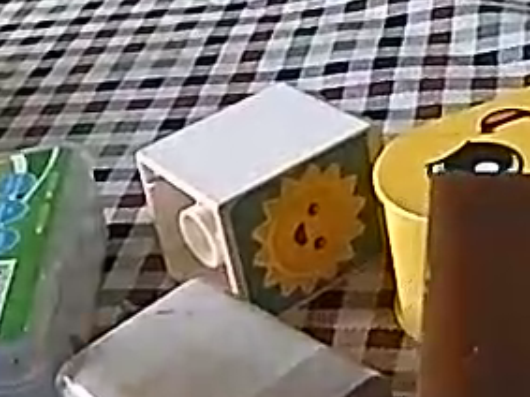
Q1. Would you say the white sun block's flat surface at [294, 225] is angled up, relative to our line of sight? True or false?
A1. false

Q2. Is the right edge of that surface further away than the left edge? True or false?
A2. true

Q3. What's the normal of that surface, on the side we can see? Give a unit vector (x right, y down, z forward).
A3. (0.56, 0.33, -0.76)

